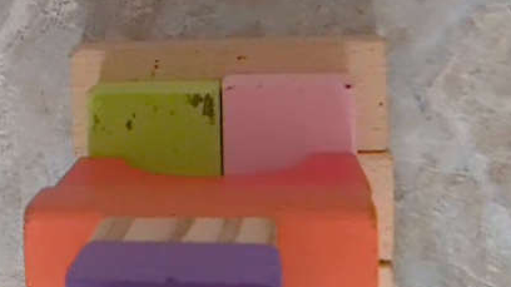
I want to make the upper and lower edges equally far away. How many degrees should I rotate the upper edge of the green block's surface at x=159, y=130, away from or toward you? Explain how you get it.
Normal (right, down, forward): (-0.04, 0.01, -1.00)
Result: 0 degrees
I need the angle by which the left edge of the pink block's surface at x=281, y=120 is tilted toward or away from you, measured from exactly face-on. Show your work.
Normal (right, down, forward): (0.07, -0.09, -0.99)
Result: toward by 6 degrees
